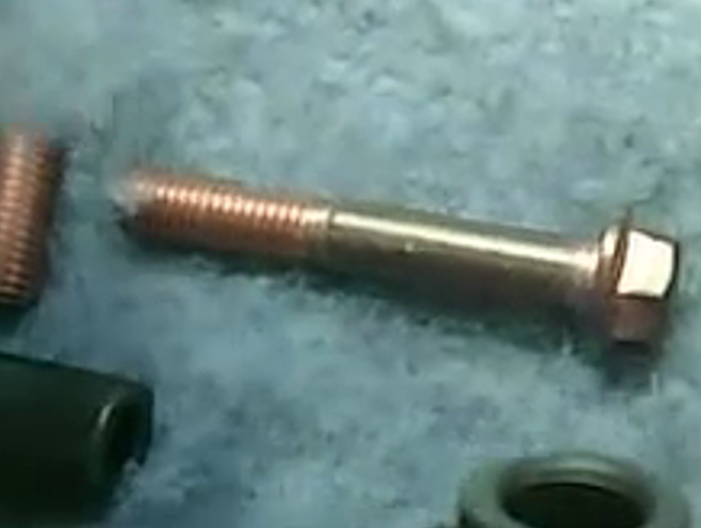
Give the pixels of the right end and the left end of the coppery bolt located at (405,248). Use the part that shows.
(675,297) and (116,196)
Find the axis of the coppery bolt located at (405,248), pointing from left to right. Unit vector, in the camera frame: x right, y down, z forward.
[0.95, 0.17, -0.27]
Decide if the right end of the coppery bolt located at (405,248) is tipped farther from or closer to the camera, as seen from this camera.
Closer
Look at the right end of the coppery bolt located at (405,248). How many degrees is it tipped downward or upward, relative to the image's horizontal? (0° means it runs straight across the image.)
10° down
